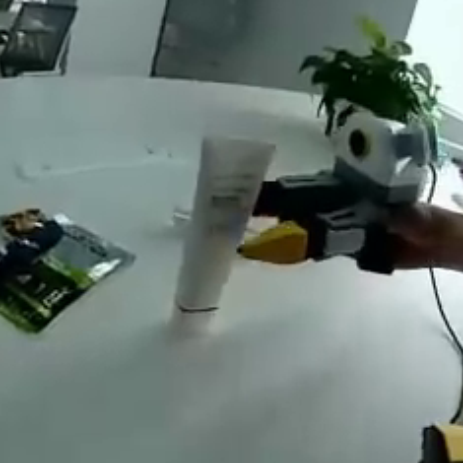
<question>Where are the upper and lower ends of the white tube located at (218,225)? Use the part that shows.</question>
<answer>(244,136) and (192,315)</answer>
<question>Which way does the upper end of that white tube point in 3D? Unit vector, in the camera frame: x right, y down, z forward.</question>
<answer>(0.27, -0.85, -0.46)</answer>
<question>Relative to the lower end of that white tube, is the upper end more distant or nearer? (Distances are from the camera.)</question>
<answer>nearer</answer>
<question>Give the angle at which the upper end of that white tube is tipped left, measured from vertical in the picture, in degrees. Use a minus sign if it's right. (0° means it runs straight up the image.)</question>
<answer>-16</answer>
